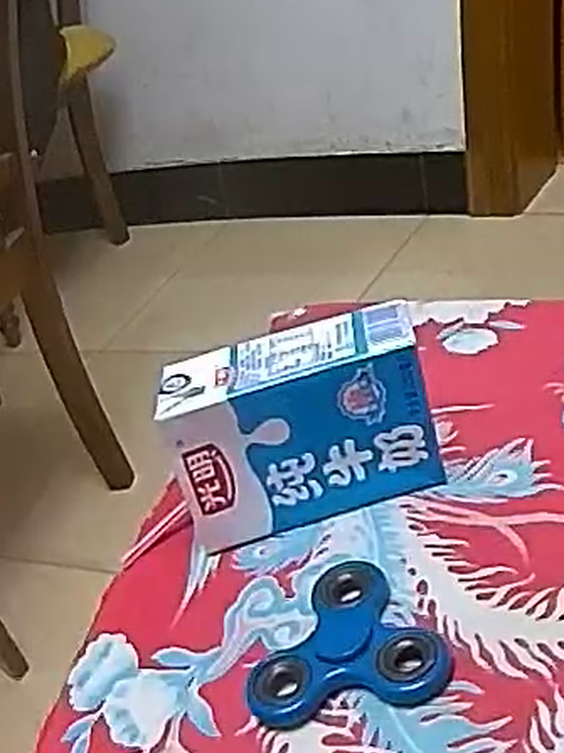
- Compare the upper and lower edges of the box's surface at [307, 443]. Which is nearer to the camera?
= The upper edge
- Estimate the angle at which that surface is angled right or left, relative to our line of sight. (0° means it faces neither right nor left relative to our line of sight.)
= Right by 4 deg
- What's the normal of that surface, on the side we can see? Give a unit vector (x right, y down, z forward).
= x=0.02, y=0.47, z=-0.88
